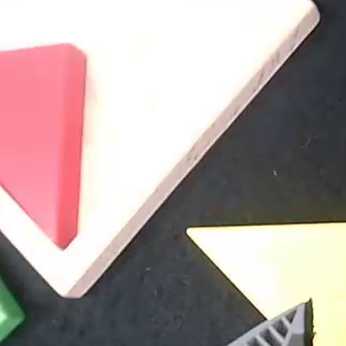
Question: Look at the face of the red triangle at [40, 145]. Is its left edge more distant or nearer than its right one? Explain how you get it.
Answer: Normal (right, down, forward): x=-0.49, y=-0.27, z=-0.83
Result: more distant

